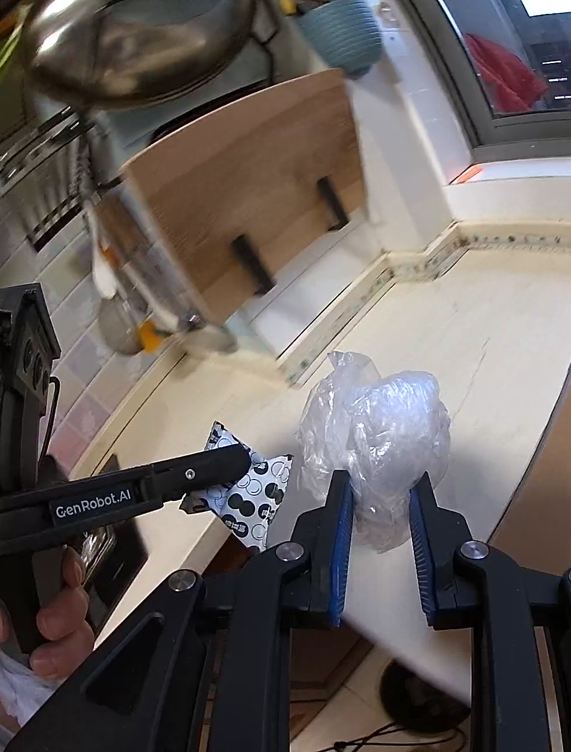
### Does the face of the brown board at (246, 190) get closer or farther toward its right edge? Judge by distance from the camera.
Farther.

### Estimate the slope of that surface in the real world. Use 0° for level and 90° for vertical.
70 degrees.

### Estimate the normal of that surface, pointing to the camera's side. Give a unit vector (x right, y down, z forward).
x=0.67, y=0.39, z=-0.63

